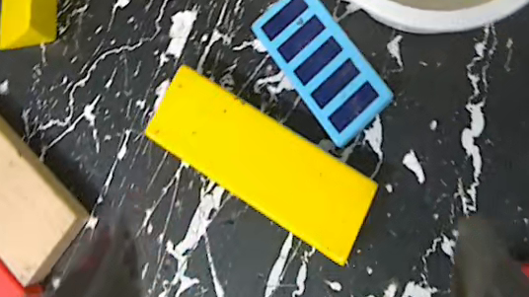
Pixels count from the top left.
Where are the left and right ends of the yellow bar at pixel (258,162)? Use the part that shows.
(161,98) and (360,229)

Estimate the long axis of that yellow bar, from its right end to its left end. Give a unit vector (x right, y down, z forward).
(-0.85, -0.49, 0.17)

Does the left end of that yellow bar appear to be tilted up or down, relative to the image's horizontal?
Up.

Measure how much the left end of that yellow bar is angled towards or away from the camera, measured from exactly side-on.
Away by 10°.

